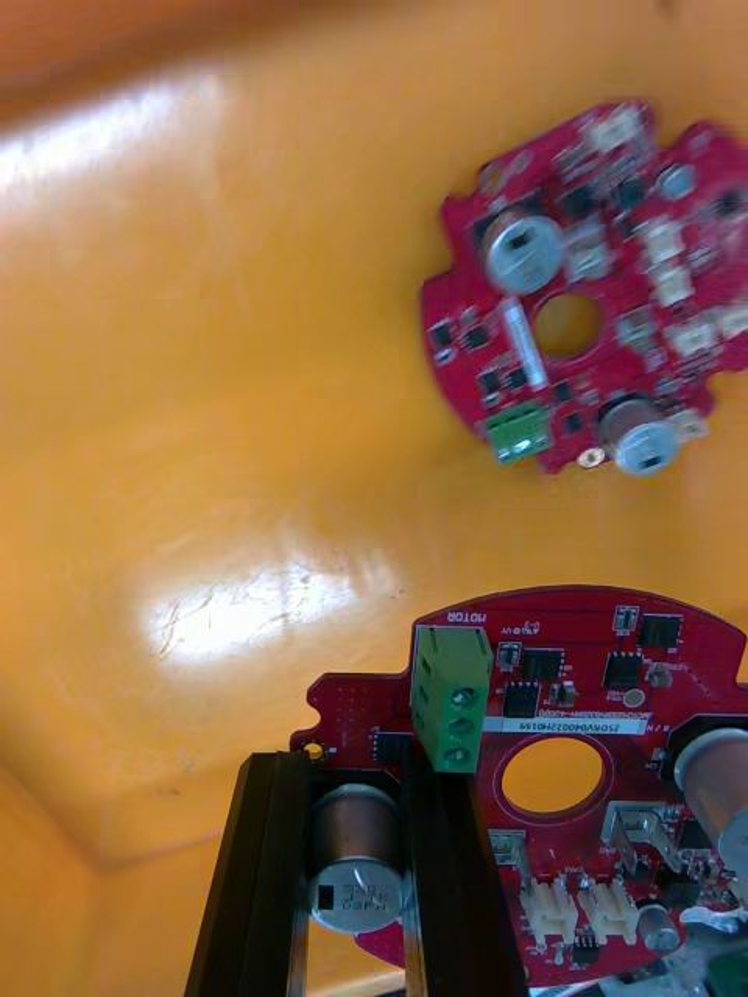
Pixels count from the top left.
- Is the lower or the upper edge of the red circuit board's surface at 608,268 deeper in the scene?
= The lower edge.
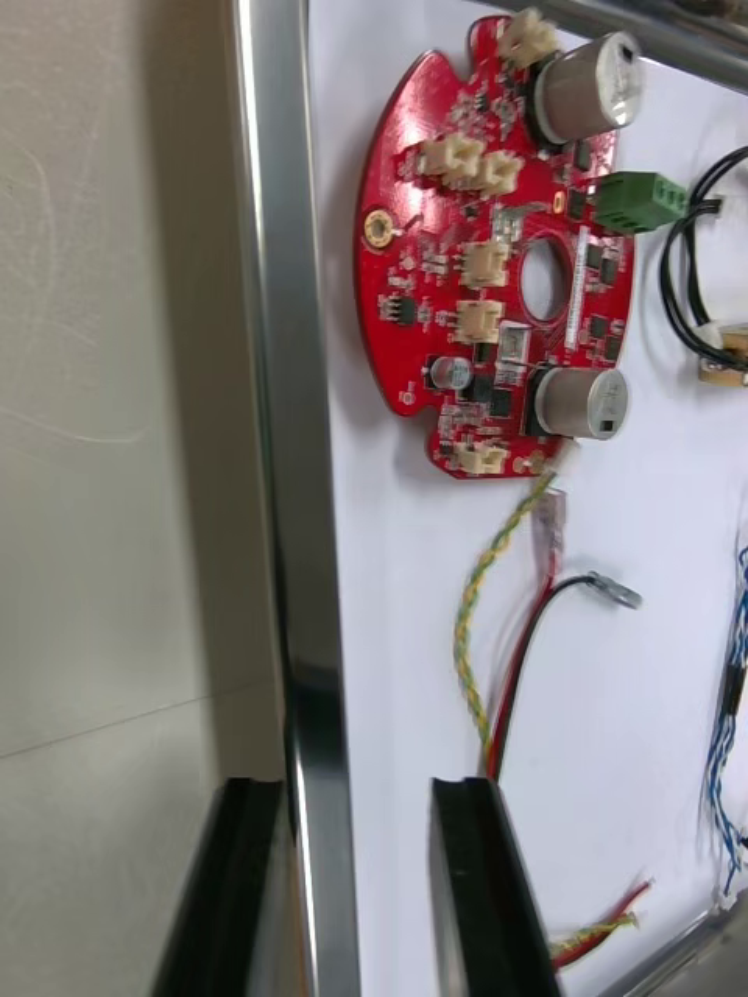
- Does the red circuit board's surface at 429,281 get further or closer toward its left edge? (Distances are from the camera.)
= Closer.
